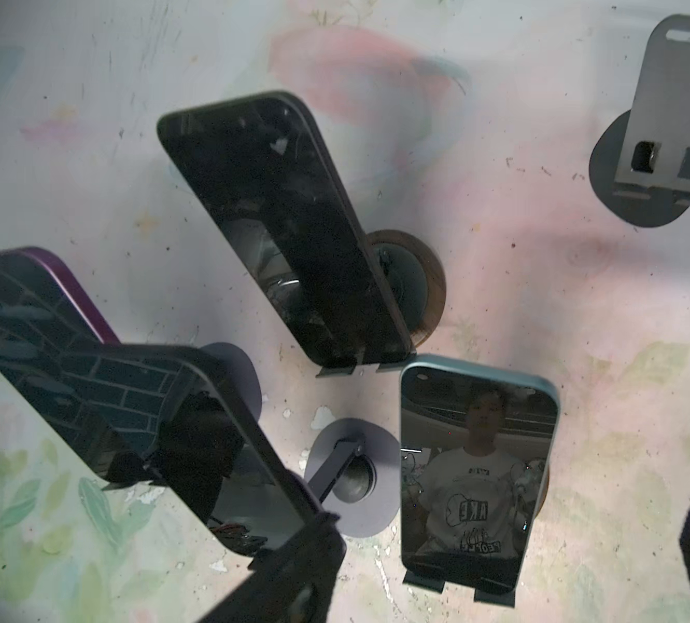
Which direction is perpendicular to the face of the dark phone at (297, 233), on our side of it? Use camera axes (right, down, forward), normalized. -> [-0.38, 0.63, -0.68]
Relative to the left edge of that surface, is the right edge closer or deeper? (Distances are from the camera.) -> closer
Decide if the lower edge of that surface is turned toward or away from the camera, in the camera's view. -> away from the camera
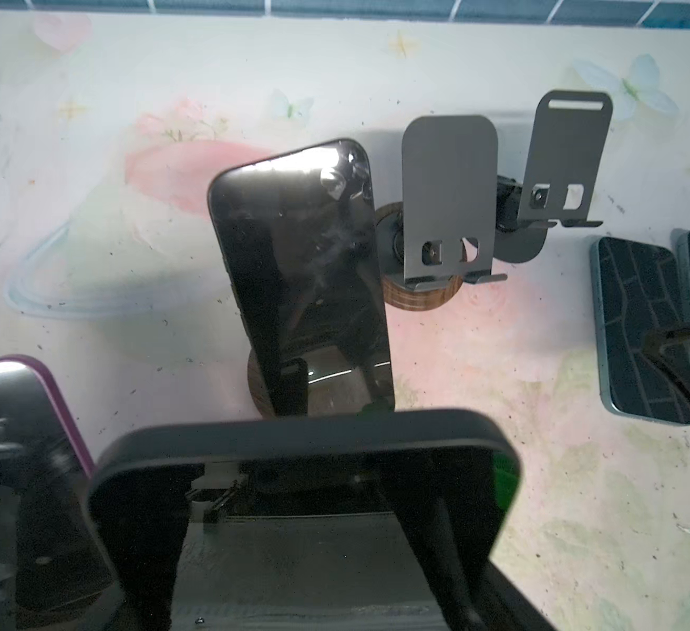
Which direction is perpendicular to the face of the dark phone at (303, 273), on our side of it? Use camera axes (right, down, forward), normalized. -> [0.30, 0.36, -0.89]
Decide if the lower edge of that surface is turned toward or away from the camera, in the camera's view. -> away from the camera
